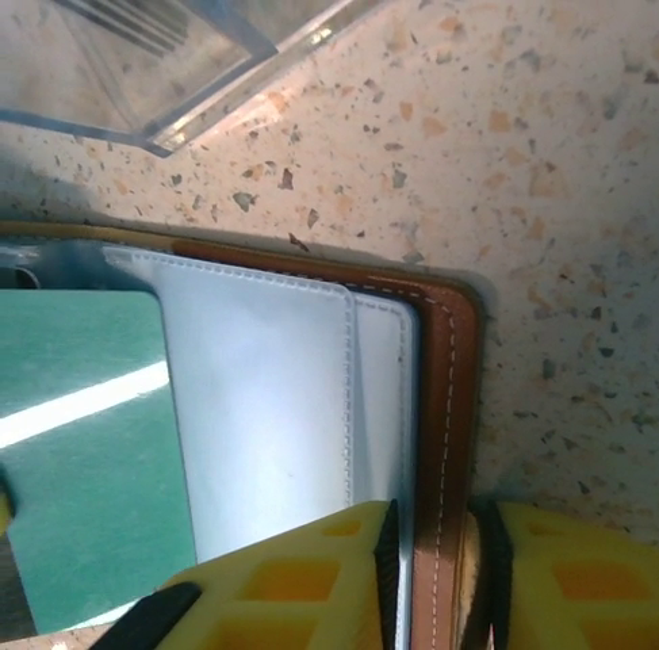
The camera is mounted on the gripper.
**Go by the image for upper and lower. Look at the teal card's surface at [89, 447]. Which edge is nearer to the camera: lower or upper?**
upper

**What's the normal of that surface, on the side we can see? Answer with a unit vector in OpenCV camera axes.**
(0.07, 0.33, -0.94)

